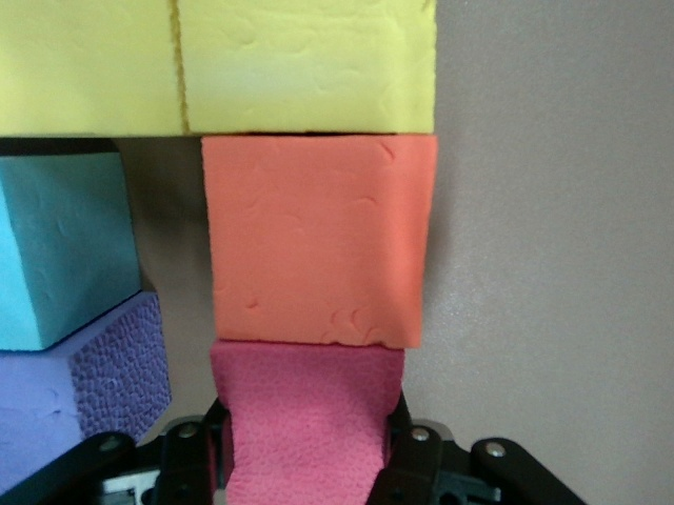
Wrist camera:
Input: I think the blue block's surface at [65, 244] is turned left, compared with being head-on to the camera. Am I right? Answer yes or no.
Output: No.
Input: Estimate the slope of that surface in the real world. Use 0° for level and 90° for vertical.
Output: 88°.
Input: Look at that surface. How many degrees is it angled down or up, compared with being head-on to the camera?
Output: Up by 1°.
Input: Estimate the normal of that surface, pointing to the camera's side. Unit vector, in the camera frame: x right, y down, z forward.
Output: x=0.99, y=0.00, z=-0.13
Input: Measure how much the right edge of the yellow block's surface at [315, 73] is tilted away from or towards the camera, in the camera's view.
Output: Towards by 7°.
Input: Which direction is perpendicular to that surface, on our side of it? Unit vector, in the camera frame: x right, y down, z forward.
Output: x=-0.07, y=0.30, z=-0.95
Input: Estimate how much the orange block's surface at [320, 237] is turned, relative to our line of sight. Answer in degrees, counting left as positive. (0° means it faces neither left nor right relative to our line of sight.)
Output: 8
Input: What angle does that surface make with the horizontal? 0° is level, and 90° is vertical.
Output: 1°.
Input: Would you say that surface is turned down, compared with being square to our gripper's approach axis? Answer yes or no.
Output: Yes.
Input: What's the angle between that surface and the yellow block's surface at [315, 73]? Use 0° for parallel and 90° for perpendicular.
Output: 2°.
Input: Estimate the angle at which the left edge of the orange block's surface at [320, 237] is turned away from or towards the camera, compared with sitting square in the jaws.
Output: Away by 5°.
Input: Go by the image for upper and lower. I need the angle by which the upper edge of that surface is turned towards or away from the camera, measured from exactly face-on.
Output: Towards by 14°.
